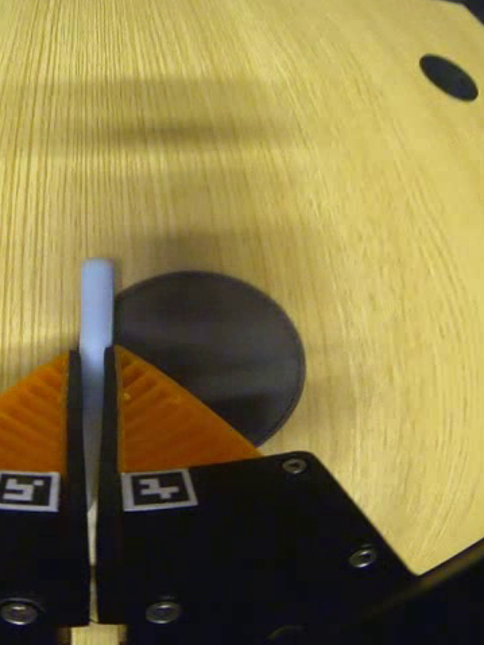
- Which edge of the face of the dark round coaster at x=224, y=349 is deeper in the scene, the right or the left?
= Right
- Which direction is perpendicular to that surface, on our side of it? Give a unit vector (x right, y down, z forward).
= [0.25, -0.18, -0.95]
